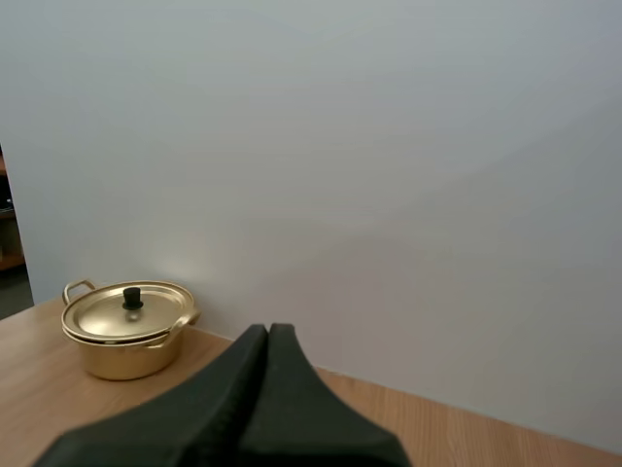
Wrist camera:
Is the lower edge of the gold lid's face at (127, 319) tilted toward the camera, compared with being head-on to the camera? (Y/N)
Y
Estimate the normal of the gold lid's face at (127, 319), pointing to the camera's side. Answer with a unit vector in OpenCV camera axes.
[0.08, -0.96, -0.28]
